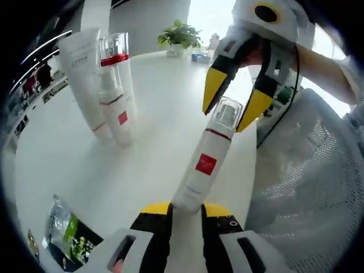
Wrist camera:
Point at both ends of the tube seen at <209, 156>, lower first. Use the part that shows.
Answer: <181, 211> and <232, 100>
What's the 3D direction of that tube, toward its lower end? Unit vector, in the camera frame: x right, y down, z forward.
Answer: x=-0.43, y=0.90, z=-0.10
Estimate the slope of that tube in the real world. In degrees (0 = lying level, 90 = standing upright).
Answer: 35 degrees.
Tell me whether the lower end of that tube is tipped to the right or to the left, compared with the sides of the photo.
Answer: Left.
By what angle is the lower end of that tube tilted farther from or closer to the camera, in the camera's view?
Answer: Closer by 4 degrees.
